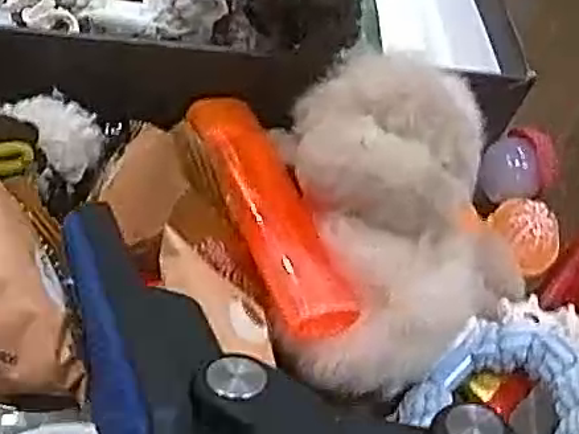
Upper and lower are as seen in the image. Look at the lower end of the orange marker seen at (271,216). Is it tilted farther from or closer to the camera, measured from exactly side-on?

Closer

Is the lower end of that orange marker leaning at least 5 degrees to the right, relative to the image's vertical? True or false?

True

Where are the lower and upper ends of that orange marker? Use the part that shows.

(328,339) and (209,93)

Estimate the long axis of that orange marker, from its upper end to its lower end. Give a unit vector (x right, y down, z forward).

[0.39, 0.73, -0.56]

